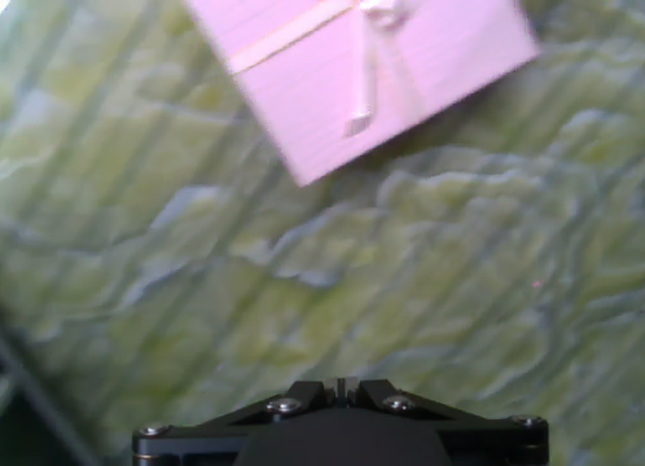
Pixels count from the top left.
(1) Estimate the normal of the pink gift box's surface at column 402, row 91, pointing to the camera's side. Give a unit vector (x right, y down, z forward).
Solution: [0.03, 0.34, -0.94]
